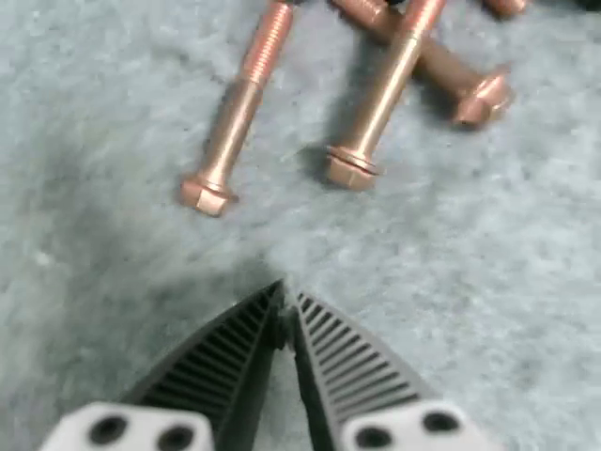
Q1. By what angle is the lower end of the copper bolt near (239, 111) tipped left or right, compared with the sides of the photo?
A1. left by 22 degrees

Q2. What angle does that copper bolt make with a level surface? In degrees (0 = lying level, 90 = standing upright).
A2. 0 degrees

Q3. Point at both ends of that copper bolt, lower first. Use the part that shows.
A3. (199, 211) and (283, 0)

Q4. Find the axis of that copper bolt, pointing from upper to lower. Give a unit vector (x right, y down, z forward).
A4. (-0.37, 0.93, 0.01)

